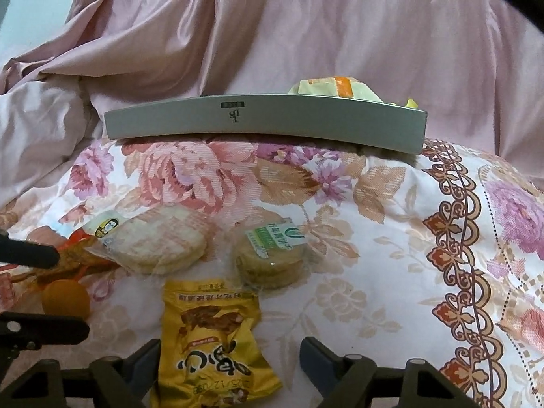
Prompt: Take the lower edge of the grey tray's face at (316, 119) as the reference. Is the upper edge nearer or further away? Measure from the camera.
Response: nearer

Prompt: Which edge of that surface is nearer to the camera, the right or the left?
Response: right

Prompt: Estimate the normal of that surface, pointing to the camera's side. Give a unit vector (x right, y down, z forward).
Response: [-0.32, 0.48, -0.82]

